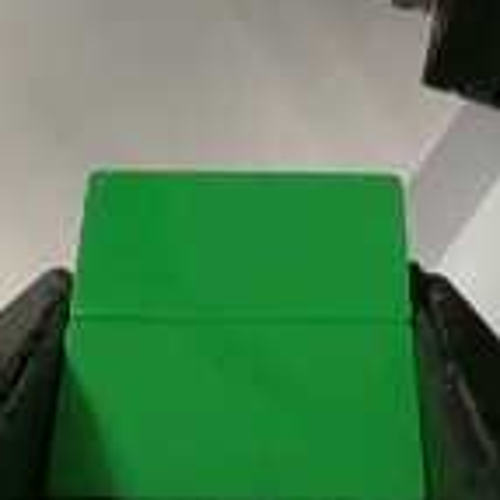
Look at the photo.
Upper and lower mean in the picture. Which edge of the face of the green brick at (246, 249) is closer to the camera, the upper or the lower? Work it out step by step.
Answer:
Normal (right, down, forward): (-0.03, -0.59, -0.81)
Result: Lower.
